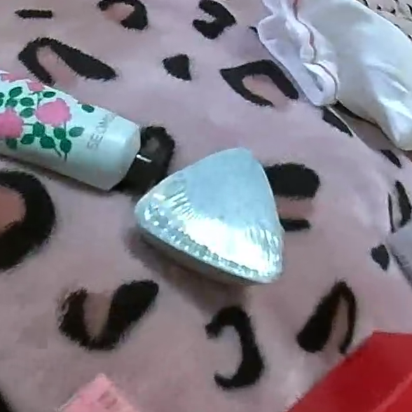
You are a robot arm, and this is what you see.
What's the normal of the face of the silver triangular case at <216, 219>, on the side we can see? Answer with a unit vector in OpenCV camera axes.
[0.18, -0.43, -0.88]
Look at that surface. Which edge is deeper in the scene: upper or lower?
the upper edge
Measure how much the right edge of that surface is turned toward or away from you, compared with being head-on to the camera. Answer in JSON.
{"direction": "away", "degrees": 13}
